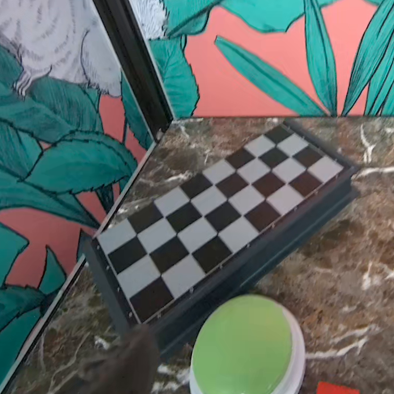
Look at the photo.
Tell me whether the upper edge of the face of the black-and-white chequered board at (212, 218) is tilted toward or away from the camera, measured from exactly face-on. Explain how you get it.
Normal (right, down, forward): (-0.26, -0.68, -0.68)
Result: Away.
